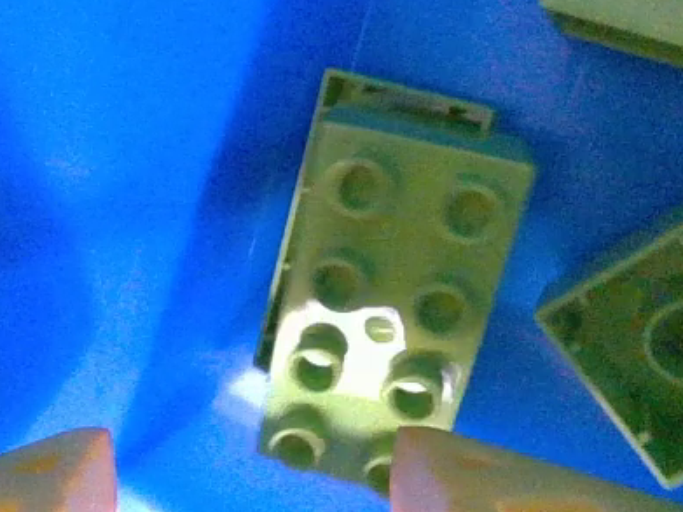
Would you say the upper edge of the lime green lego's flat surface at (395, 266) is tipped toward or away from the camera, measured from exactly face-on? Toward the camera
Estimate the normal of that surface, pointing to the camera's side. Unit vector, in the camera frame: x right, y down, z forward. [-0.16, 0.26, -0.95]
